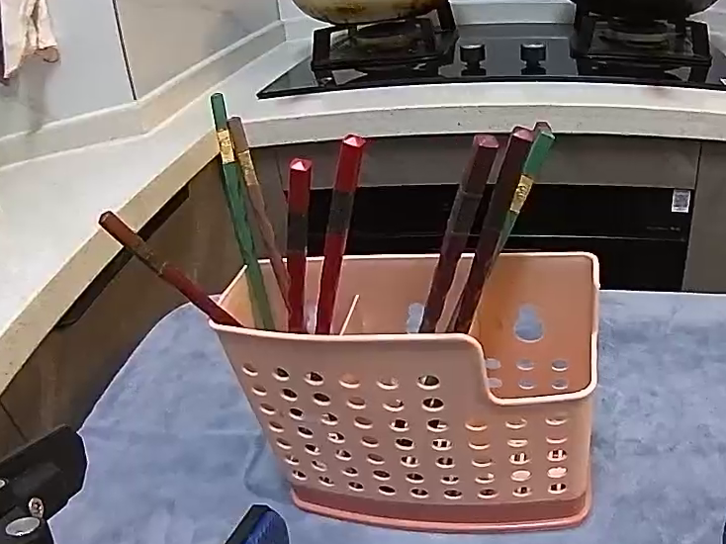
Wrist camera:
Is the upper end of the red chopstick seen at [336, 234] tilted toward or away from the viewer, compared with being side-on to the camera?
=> toward
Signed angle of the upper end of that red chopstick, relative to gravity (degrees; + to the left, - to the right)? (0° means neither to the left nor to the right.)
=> -18
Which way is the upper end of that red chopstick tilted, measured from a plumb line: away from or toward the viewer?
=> toward
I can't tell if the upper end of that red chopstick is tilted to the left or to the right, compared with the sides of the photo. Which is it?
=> right
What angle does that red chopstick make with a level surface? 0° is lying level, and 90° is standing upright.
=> 68°
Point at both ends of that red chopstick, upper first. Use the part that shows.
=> [354, 134] and [322, 334]
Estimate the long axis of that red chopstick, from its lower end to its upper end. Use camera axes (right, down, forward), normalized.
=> [0.14, -0.73, -0.67]
